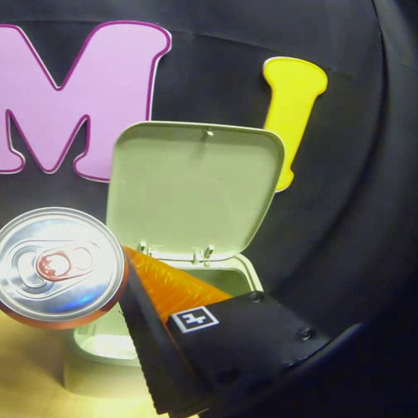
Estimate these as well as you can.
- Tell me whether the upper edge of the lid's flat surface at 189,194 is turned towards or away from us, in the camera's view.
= Towards us.
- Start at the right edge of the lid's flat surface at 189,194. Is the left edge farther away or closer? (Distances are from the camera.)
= Closer.
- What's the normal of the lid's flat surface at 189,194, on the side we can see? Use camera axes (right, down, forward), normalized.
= (0.21, 0.55, -0.81)
